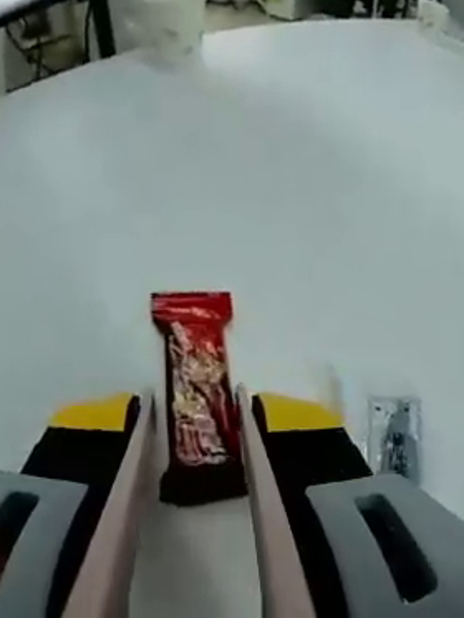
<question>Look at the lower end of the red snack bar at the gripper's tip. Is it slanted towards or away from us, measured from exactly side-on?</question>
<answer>towards</answer>
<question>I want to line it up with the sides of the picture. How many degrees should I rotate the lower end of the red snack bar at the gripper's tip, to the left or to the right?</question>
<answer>turn it 5° left</answer>
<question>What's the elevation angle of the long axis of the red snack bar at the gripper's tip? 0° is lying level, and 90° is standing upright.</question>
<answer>4°</answer>
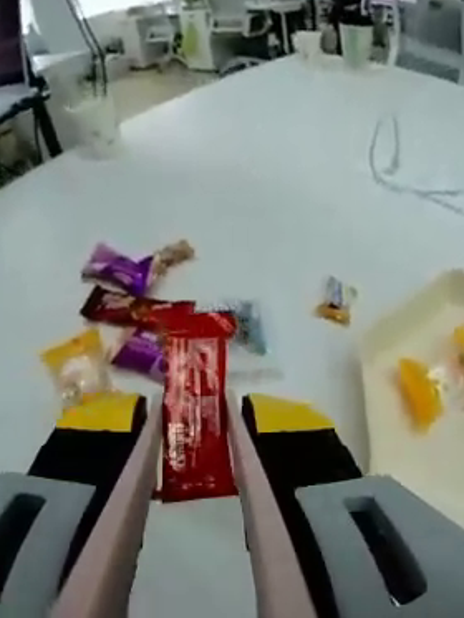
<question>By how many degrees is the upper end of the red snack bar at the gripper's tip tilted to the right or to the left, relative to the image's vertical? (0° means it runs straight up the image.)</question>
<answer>1° right</answer>
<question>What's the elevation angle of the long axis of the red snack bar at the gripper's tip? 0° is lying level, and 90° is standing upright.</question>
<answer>12°</answer>
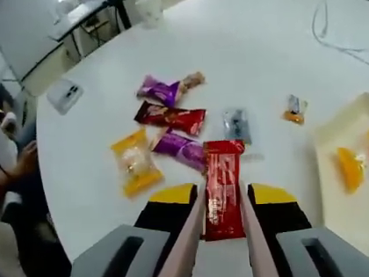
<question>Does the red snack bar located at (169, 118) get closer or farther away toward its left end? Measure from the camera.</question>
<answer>farther away</answer>
